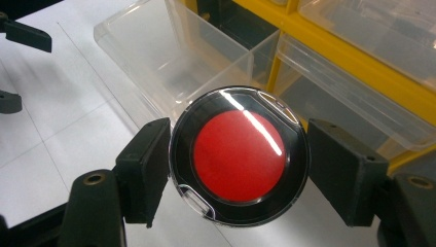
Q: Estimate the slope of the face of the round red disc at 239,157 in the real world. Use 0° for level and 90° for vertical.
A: 17 deg
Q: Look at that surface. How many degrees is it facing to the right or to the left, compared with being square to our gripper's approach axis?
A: to the left by 2 deg
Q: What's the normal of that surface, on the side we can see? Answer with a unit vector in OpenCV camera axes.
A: (-0.02, -0.20, -0.98)
